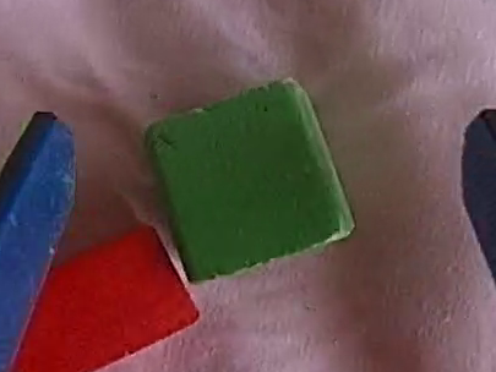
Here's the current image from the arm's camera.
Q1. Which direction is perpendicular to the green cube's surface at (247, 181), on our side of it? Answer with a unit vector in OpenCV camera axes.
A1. [-0.11, -0.02, -0.99]

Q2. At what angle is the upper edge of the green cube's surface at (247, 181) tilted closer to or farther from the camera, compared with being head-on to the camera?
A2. farther by 1 deg

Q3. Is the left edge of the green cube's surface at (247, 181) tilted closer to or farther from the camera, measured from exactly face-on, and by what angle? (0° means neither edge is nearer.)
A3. farther by 6 deg

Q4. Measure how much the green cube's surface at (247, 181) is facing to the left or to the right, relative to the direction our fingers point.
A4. left by 7 deg

